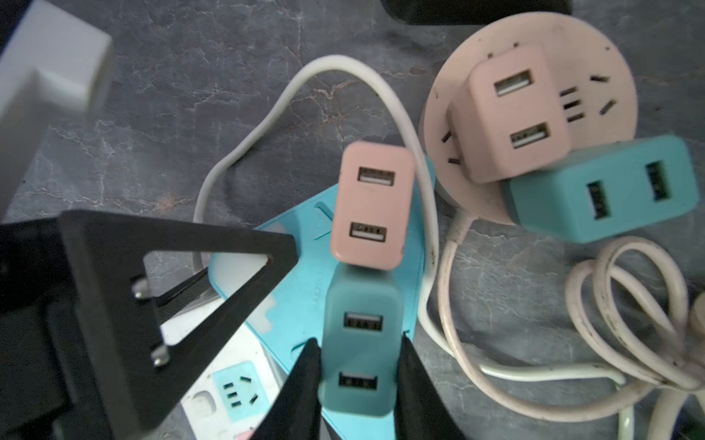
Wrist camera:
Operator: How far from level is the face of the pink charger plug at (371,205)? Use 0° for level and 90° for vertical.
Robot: 5 degrees
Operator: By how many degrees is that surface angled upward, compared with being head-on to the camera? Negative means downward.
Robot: -2
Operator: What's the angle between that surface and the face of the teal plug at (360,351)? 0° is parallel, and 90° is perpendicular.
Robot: 2 degrees
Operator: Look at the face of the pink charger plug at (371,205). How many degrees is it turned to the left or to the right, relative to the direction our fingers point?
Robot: left by 3 degrees
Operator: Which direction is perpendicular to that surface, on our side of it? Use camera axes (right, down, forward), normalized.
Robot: x=-0.05, y=0.09, z=-1.00
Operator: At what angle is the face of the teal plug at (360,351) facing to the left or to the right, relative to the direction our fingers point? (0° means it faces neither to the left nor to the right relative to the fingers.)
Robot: left by 4 degrees
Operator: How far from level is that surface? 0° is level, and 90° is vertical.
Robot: 5 degrees
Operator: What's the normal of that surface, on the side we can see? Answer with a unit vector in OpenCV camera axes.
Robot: x=-0.07, y=0.06, z=-1.00
